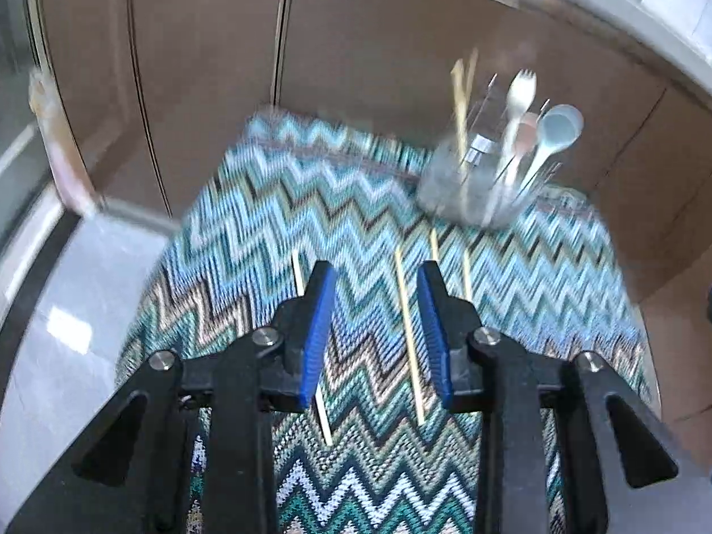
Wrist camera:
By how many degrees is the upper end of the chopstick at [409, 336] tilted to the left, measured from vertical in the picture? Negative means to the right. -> 8
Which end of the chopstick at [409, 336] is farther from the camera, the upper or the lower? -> Upper.
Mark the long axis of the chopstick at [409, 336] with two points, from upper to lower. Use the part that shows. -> [395, 246] and [422, 425]
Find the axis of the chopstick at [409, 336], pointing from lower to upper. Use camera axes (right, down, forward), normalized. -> x=-0.06, y=-0.86, z=0.50
